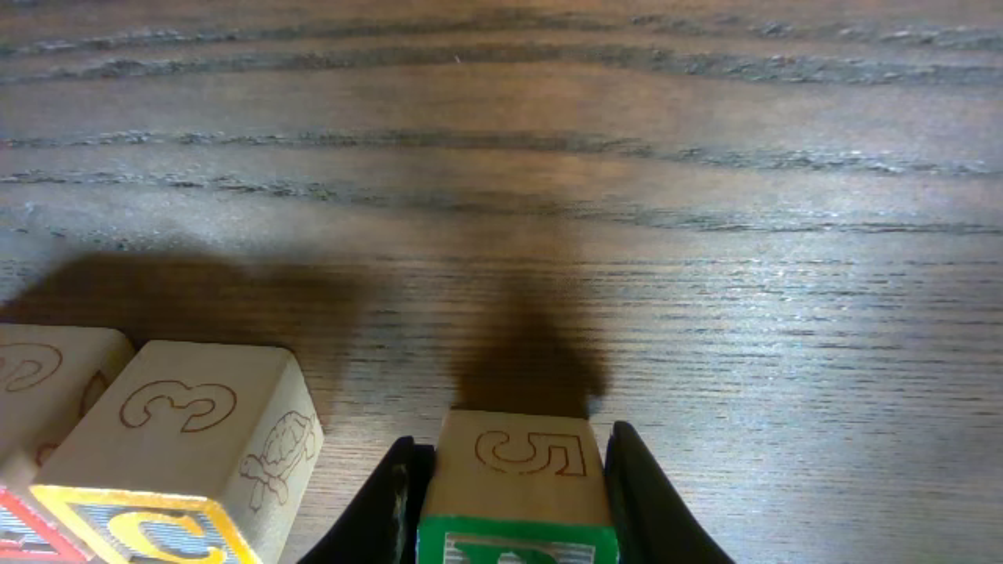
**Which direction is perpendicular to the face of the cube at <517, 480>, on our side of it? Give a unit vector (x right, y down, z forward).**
[0.06, -0.93, -0.37]

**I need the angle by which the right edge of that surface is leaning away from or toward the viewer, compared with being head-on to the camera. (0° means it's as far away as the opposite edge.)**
7 degrees away

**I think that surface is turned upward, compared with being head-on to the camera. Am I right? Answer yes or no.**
Yes

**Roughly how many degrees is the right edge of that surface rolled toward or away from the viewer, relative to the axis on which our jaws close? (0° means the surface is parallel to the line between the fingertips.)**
3 degrees away

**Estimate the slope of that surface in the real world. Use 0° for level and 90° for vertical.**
74 degrees

